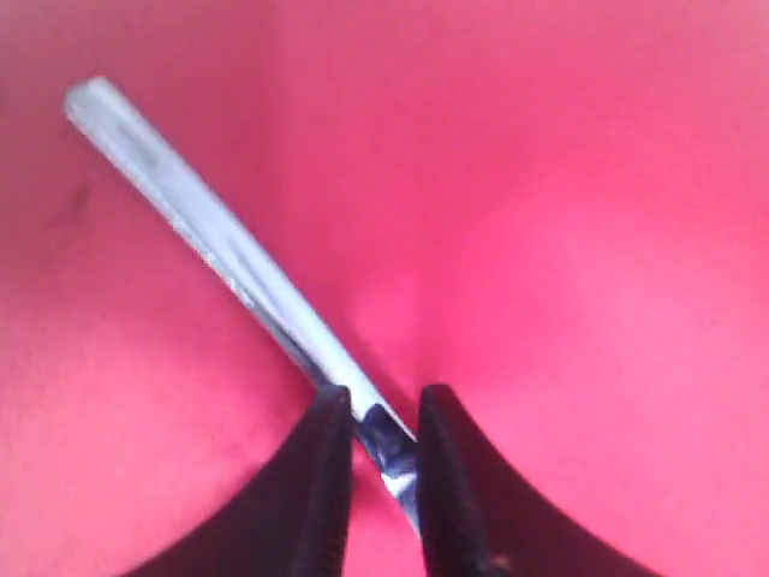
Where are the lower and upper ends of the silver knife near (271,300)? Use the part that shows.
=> (447,501) and (80,83)
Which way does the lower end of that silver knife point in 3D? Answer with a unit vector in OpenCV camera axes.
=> x=0.66, y=0.75, z=0.02
